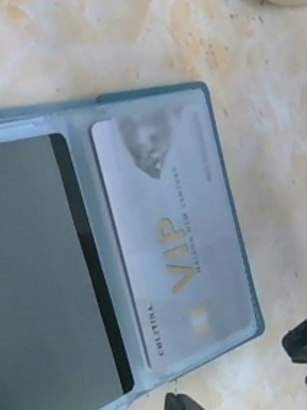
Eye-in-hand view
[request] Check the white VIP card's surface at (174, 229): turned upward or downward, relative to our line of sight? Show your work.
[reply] Normal (right, down, forward): (0.64, -0.15, -0.75)
Result: Upward.
